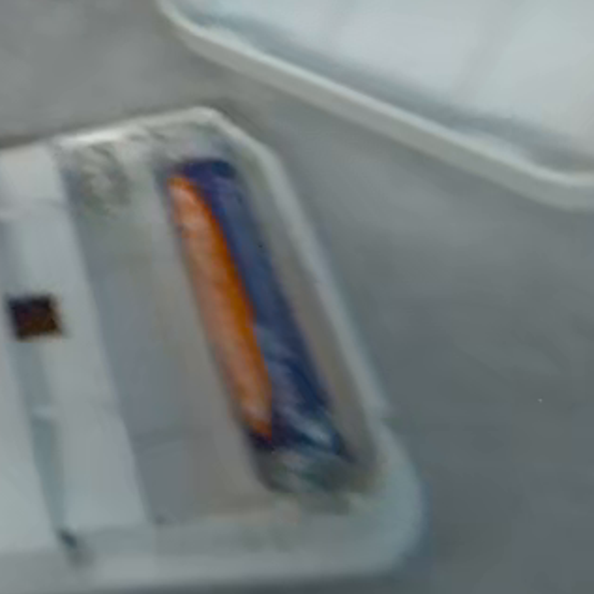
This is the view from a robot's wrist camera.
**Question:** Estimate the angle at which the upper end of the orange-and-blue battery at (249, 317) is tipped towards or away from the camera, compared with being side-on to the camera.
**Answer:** Away from the camera by 14°

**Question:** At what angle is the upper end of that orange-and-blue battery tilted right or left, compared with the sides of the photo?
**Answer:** Left by 21°

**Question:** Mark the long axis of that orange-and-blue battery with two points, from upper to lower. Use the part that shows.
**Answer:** (190, 160) and (314, 490)

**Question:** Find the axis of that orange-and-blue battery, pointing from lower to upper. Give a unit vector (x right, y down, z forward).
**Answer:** [-0.27, -0.93, 0.25]

